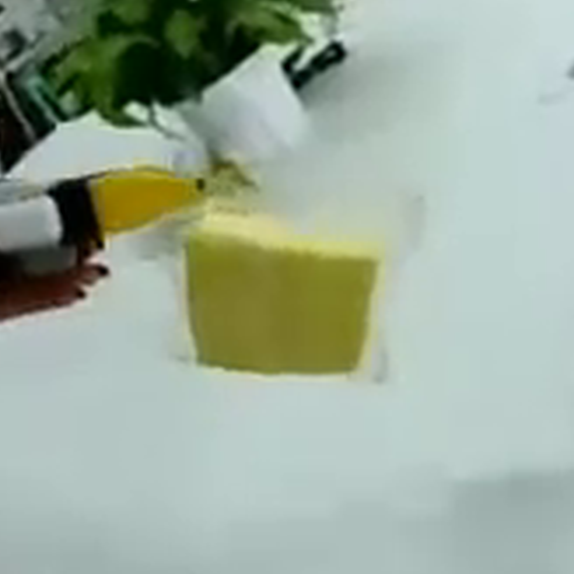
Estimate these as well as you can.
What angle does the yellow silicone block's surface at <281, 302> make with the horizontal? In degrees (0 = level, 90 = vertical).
65 degrees
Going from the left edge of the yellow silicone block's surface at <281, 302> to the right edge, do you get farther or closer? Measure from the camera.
Closer
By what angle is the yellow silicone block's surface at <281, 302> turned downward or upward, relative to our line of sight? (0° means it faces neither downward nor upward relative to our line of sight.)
Downward by 15 degrees
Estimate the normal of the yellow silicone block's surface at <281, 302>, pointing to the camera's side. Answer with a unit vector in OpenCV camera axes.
x=-0.22, y=0.23, z=-0.95
